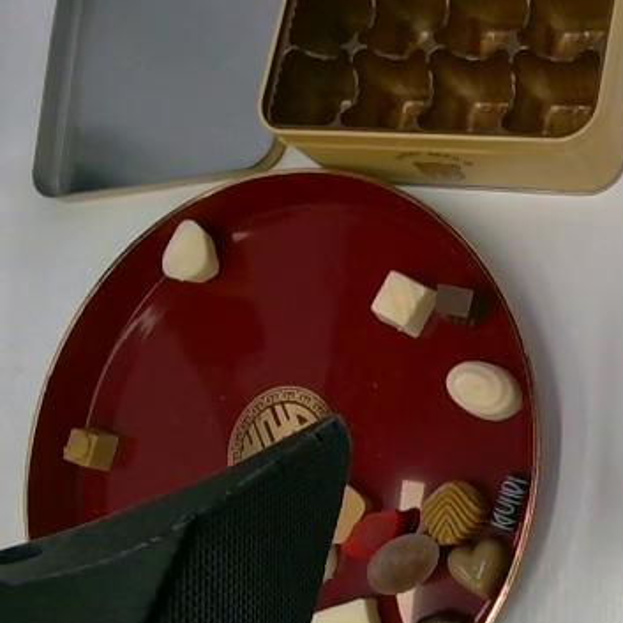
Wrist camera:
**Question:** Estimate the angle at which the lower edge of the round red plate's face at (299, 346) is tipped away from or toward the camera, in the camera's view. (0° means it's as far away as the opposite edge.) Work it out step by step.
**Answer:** Normal (right, down, forward): (-0.57, -0.23, -0.79)
Result: toward by 13°

